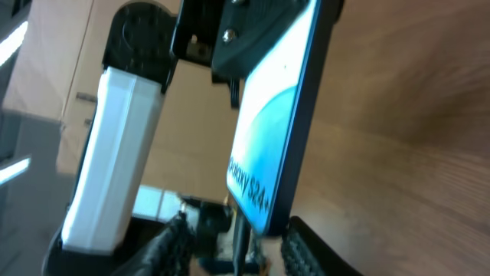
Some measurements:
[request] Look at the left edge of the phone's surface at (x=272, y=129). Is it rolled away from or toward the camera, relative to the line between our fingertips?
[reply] Away from the camera.
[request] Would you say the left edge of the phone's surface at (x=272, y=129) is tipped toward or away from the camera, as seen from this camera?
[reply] Away from the camera.
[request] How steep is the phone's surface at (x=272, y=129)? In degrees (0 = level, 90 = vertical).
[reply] 2 deg.
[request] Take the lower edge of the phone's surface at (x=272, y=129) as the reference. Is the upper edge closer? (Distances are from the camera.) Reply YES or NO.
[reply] NO
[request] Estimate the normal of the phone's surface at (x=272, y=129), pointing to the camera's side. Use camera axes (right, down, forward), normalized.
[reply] (-0.93, -0.21, -0.31)
